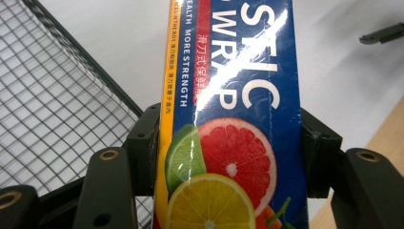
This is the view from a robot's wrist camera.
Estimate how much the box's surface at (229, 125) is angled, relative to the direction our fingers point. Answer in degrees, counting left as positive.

-1

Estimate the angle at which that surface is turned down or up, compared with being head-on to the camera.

12° up.

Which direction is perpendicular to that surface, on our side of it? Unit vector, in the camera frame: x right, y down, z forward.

(0.02, -0.25, -0.97)

